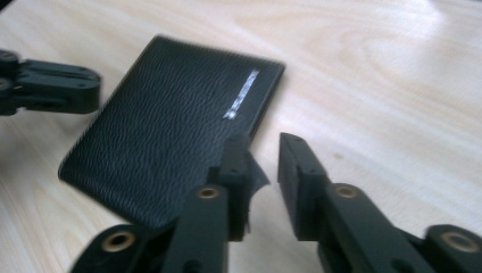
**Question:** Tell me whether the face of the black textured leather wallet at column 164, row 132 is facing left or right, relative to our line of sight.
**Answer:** left

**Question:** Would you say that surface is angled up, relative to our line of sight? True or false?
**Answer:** true

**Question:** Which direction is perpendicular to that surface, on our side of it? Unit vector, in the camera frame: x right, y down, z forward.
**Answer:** x=-0.22, y=-0.38, z=-0.90

